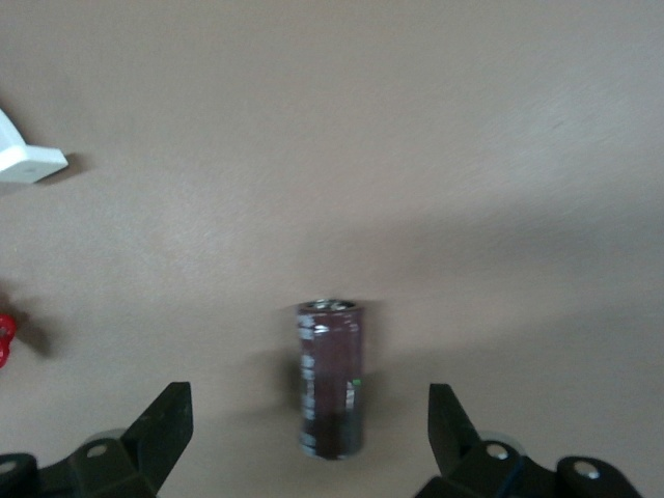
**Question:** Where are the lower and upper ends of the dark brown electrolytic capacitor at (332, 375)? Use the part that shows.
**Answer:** (332, 458) and (332, 299)

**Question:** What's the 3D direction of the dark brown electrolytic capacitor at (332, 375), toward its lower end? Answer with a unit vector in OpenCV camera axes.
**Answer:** (0.00, 1.00, 0.03)

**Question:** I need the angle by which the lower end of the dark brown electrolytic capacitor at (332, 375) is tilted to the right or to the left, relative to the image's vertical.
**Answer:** 0 deg.

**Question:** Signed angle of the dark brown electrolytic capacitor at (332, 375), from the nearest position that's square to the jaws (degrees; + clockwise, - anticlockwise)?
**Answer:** 1

